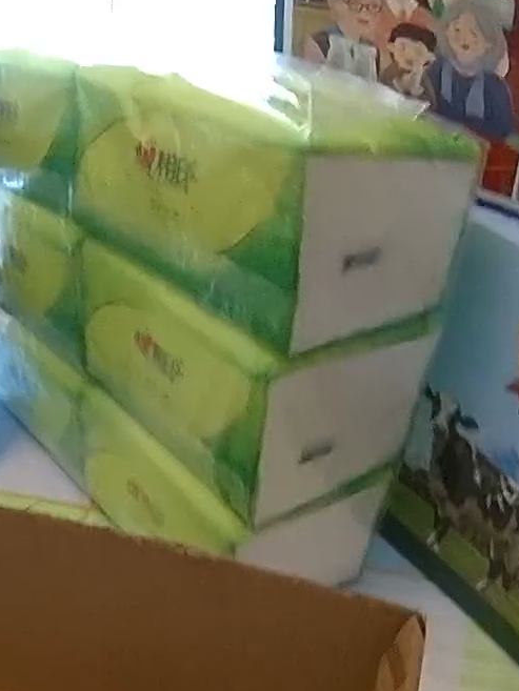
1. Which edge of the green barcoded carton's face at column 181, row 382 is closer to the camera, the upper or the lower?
upper
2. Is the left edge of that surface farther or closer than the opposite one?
farther
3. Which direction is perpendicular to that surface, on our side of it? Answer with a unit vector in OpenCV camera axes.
(-0.76, 0.25, -0.60)
